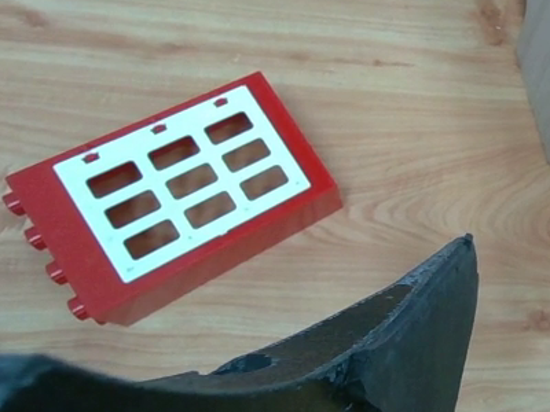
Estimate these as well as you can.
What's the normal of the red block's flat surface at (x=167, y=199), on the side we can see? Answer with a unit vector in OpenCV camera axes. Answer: (-0.16, -0.27, -0.95)
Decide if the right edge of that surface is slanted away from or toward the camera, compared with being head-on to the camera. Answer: toward
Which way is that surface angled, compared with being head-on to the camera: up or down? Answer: up
